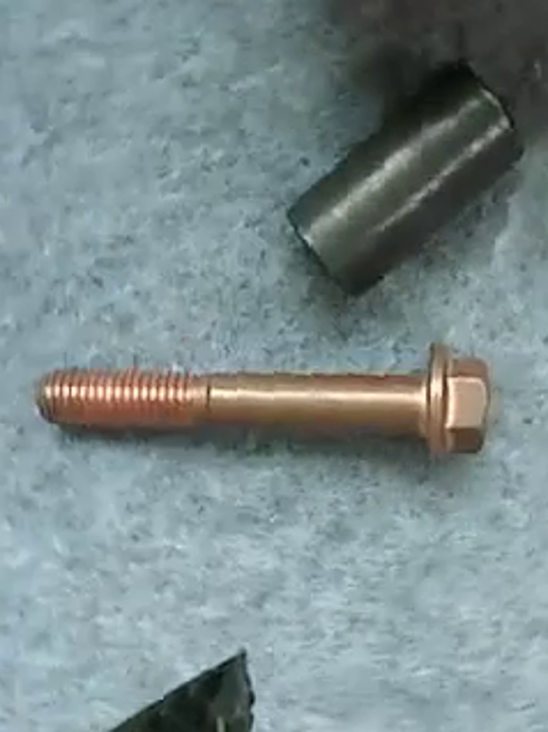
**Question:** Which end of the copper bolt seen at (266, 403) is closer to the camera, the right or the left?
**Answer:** right

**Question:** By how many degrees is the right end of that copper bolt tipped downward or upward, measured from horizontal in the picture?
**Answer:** down by 1 degree

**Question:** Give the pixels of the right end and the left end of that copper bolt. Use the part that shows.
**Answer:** (489, 408) and (37, 397)

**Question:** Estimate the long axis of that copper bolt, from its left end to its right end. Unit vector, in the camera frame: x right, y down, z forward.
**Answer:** (0.98, 0.01, -0.22)

